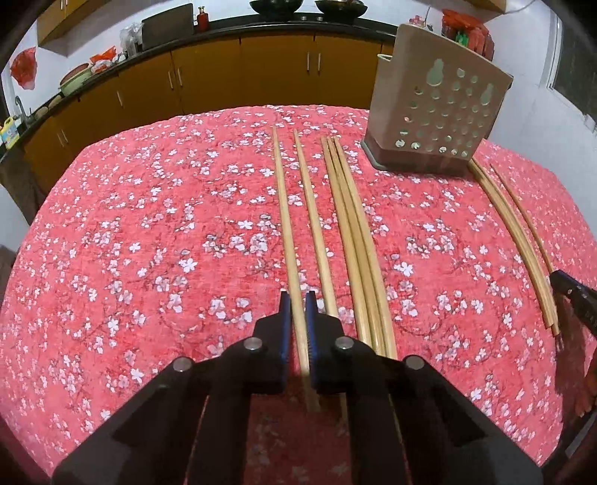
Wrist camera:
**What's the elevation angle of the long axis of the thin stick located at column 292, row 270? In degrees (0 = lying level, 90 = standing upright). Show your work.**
Ends: upper column 274, row 127; lower column 311, row 411
Axis, lower to upper (right, down, forward): [-0.13, -0.81, 0.57]
Up: [0.02, -0.57, -0.82]
Result: 0°.

